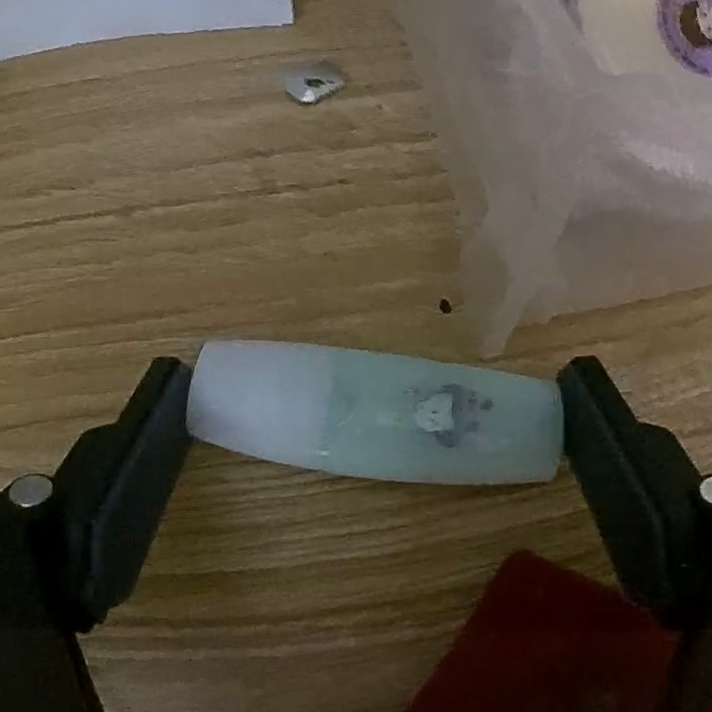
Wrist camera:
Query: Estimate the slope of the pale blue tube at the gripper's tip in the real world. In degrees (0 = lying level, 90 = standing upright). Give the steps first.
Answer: Ends: left (188, 392); right (564, 433)
Axis, right to left (right, down, forward): [-0.99, -0.12, 0.02]
Up: [-0.01, -0.38, -0.92]
Result: 2°
